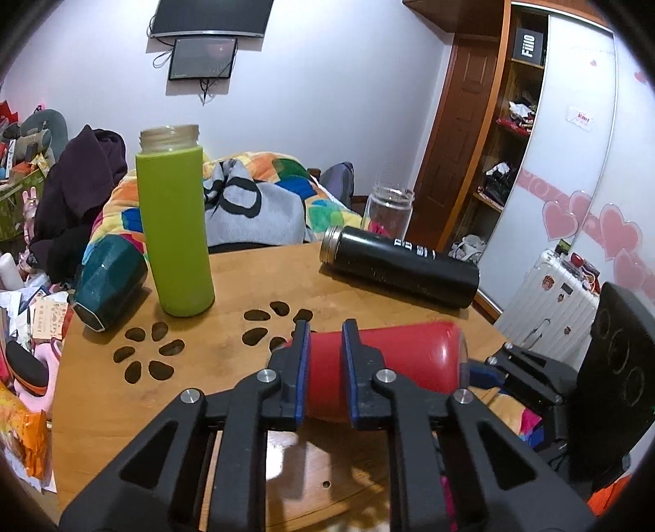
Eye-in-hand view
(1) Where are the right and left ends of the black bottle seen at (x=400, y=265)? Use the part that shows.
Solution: (x=476, y=292) and (x=322, y=241)
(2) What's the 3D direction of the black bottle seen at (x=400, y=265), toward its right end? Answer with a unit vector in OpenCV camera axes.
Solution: x=0.94, y=0.31, z=-0.15
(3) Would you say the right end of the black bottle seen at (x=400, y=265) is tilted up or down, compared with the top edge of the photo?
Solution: Down
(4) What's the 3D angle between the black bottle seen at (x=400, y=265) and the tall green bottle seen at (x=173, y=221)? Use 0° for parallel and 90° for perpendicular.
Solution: 88 degrees
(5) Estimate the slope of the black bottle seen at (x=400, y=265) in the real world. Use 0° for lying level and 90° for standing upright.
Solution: 2 degrees
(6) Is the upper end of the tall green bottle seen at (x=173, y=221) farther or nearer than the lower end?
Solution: Nearer
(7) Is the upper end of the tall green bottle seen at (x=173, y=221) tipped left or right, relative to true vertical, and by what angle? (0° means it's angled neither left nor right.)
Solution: 1 degree right
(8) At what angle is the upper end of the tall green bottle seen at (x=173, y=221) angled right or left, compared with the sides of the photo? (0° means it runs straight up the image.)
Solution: 6 degrees left
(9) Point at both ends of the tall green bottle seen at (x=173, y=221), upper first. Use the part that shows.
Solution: (x=171, y=126) and (x=189, y=316)
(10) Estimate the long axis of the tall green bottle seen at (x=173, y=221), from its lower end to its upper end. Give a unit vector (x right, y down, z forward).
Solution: x=0.15, y=-0.85, z=-0.51
